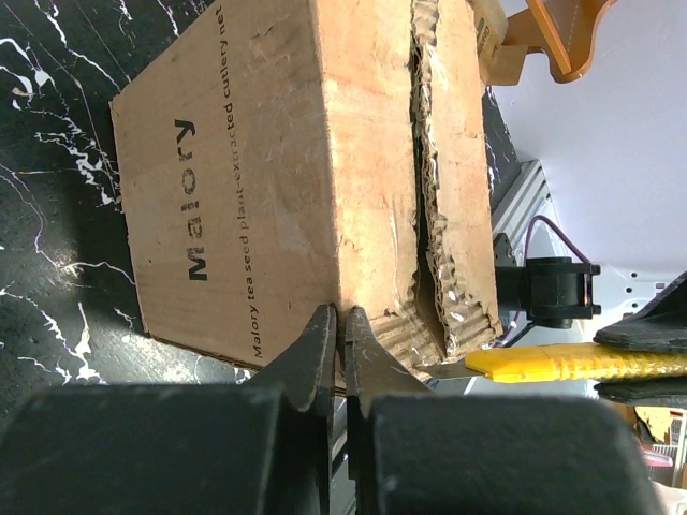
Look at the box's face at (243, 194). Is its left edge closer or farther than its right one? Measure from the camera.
Farther
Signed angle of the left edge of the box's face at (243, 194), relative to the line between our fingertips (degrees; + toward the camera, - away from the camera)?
-46
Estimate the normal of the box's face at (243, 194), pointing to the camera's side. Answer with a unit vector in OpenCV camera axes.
(-0.72, 0.13, -0.68)
